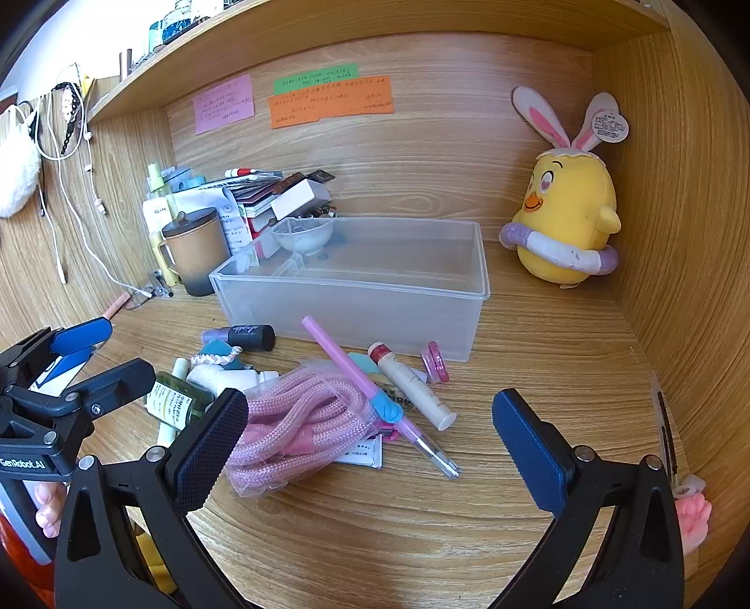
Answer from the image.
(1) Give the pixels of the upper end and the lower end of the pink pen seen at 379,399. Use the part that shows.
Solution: 304,318 and 458,476
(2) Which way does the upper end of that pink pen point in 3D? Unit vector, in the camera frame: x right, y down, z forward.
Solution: [-0.69, -0.64, 0.34]
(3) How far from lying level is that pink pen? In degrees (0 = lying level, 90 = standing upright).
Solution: 23 degrees
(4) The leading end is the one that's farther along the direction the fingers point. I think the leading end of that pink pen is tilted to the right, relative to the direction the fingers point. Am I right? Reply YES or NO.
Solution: NO
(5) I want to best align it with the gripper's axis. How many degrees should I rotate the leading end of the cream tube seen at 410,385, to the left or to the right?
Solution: Turn it to the right by 35 degrees
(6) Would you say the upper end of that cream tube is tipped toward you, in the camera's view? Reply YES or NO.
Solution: NO
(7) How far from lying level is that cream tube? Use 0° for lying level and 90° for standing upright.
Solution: 4 degrees
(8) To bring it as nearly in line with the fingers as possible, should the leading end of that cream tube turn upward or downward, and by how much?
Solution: Turn it downward by 22 degrees
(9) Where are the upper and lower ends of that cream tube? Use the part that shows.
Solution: 371,345 and 450,425
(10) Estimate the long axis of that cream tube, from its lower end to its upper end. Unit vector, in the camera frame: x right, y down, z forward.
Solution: [-0.56, -0.49, 0.67]
